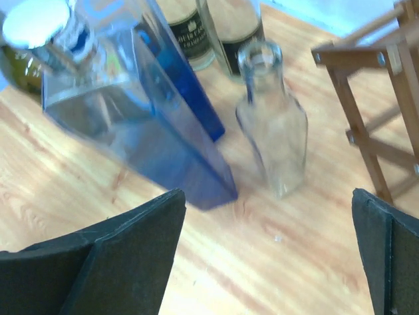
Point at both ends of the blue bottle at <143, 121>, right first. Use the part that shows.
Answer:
<229, 205> and <20, 3>
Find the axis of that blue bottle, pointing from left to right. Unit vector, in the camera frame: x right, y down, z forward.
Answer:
[0.33, 0.42, 0.85]
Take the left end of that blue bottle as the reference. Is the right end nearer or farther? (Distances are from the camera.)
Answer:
farther
